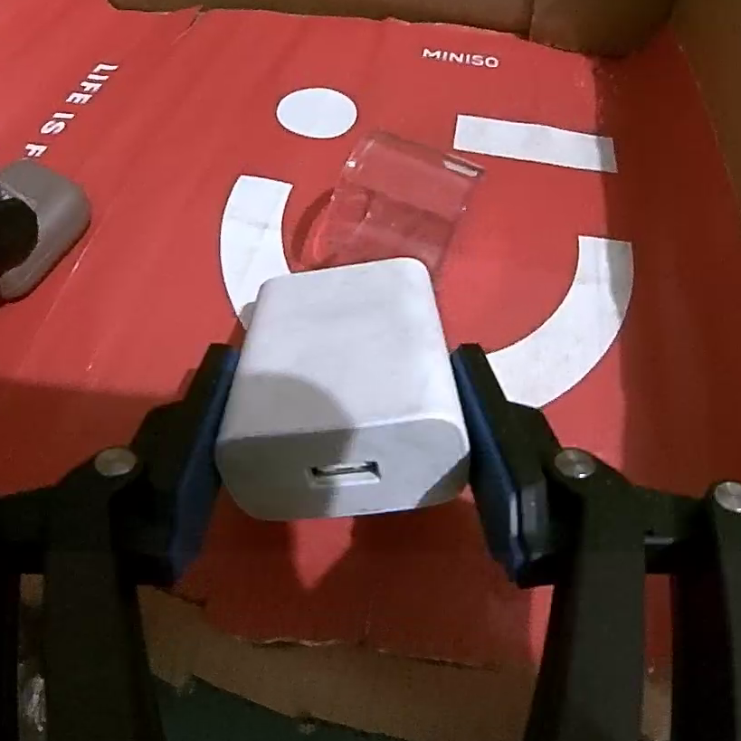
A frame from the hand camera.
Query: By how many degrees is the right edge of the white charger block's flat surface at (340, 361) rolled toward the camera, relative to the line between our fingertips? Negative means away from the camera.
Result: 7
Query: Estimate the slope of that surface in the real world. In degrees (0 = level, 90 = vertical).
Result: 22 degrees
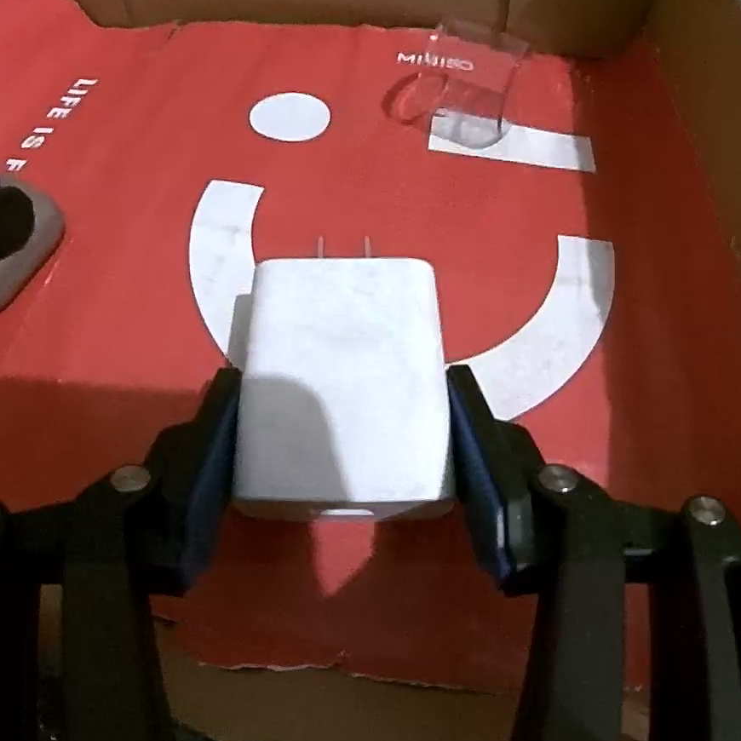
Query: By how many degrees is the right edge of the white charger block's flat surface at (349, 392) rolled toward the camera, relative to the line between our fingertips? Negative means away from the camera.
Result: 2
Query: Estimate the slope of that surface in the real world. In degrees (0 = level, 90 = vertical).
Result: 1 degree
